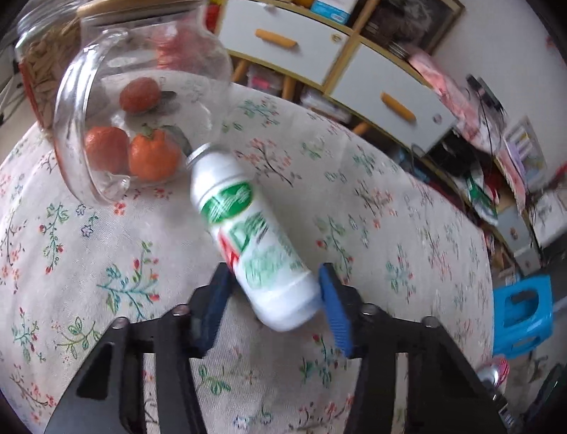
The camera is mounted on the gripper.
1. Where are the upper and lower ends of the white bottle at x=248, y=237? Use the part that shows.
x=198, y=148 and x=303, y=324
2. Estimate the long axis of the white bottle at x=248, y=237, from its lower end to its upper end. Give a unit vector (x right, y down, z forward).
[-0.54, -0.83, 0.17]
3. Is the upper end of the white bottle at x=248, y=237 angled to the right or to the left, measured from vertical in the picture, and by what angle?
31° to the left
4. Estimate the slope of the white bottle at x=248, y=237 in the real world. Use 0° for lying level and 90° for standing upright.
2°
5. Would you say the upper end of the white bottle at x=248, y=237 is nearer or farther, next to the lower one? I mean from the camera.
farther
